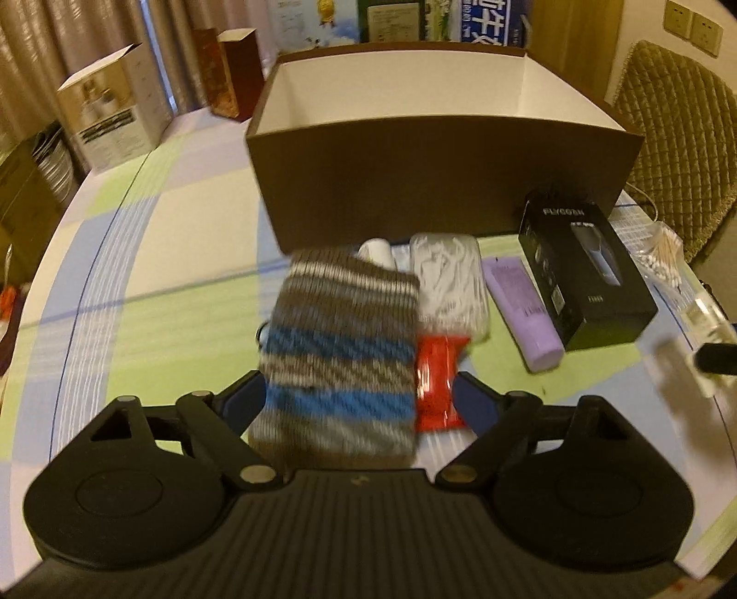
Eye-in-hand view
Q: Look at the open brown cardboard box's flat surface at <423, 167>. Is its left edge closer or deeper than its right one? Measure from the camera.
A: closer
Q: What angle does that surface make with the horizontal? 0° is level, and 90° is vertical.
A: 89°
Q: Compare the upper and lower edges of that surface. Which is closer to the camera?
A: upper
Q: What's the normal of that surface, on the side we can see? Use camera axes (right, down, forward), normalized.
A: (0.11, 0.81, -0.58)
